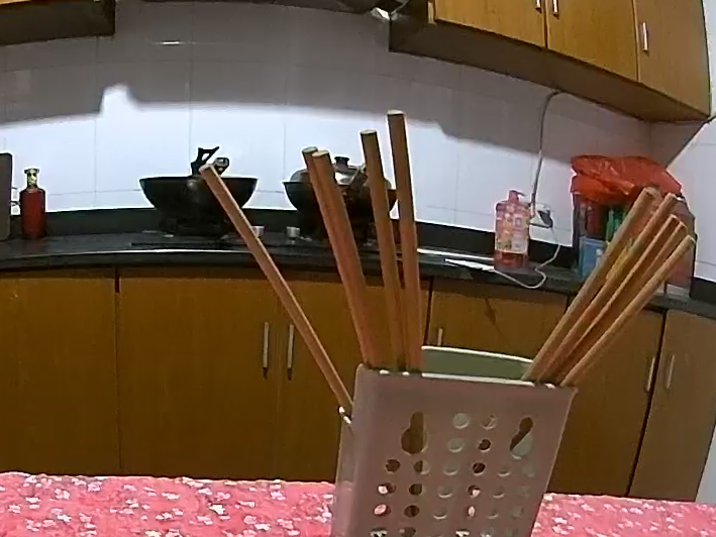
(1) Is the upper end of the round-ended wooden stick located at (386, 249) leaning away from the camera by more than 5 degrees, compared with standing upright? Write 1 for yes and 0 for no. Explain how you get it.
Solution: Ends: upper (368, 129); lower (399, 370)
Axis, lower to upper (right, down, forward): x=-0.12, y=-0.91, z=-0.40
Up: x=0.09, y=-0.99, z=-0.07
Result: 0
